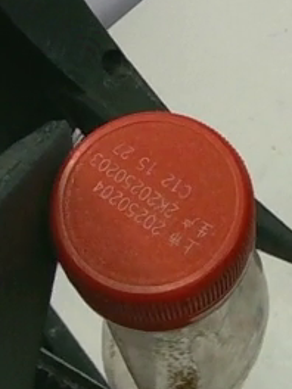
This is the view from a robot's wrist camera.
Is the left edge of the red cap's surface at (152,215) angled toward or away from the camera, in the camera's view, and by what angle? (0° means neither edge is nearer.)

away by 6°

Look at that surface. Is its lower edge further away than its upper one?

no

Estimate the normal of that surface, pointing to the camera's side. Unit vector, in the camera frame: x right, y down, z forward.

x=-0.11, y=-0.40, z=-0.91

